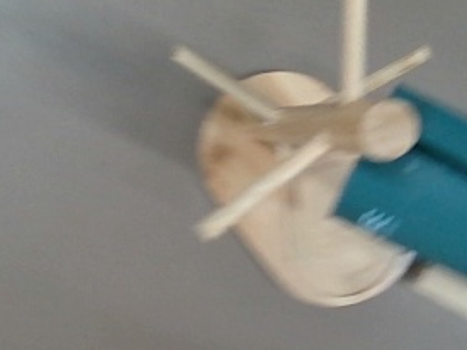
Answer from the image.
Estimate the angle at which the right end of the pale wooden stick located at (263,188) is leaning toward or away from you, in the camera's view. Away by 23°.
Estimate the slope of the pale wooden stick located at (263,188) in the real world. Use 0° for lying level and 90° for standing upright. 17°.
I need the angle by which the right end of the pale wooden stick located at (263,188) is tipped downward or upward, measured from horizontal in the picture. Up by 37°.
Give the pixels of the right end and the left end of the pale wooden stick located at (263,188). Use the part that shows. (328,138) and (199,237)
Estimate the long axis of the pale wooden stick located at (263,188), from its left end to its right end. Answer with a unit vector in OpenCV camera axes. (0.75, -0.55, 0.37)
